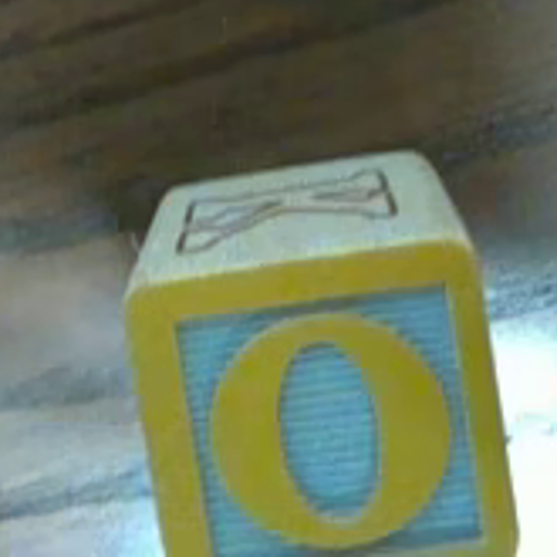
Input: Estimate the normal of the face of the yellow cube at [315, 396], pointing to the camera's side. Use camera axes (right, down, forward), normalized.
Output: (-0.01, 0.33, -0.94)
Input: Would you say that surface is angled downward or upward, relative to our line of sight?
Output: down
